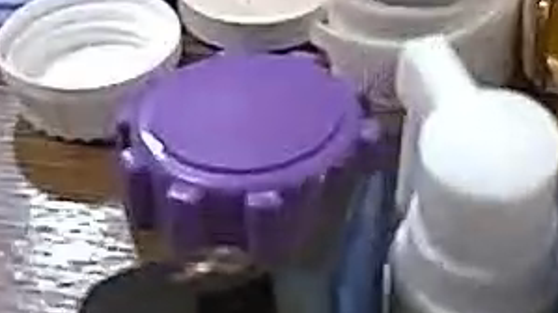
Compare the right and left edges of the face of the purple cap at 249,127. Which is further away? the left edge
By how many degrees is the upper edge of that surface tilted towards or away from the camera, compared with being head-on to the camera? 52° away from the camera
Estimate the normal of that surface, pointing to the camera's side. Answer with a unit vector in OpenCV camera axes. x=-0.08, y=-0.77, z=-0.63
